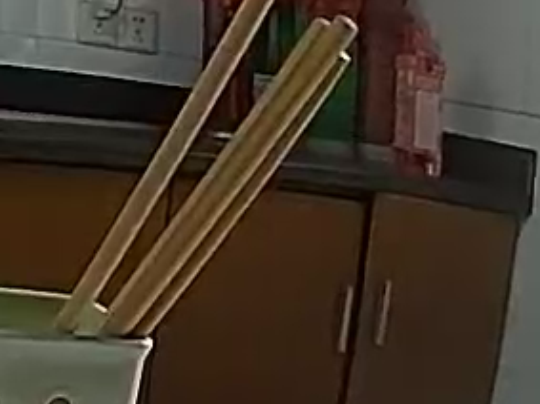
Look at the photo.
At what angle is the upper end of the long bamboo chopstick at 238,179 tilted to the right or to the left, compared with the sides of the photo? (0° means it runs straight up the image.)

to the right by 35°

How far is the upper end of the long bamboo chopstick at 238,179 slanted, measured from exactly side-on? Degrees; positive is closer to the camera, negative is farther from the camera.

8

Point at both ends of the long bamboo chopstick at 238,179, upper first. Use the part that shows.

346,17 and 122,338

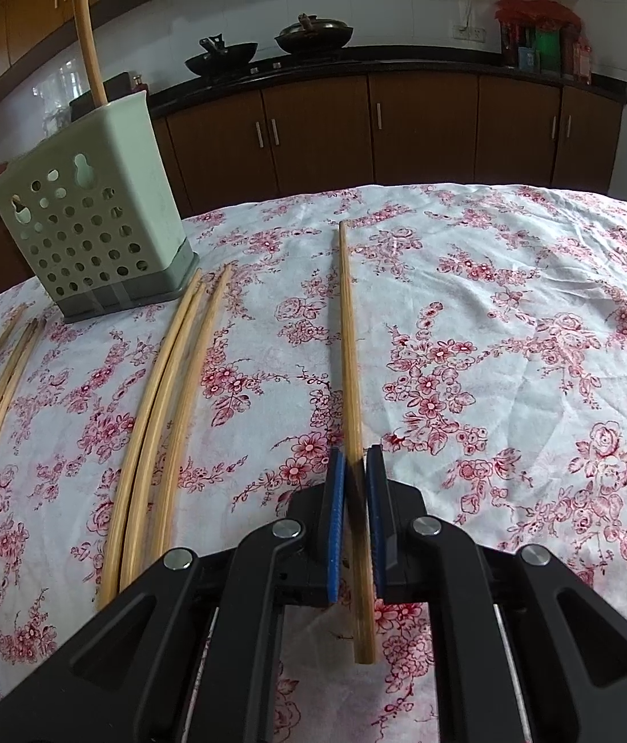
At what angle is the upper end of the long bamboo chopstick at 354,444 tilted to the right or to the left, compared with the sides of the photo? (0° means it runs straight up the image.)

to the left by 3°

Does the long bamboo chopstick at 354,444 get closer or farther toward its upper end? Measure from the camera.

farther

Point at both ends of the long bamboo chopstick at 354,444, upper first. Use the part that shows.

343,221 and 366,664

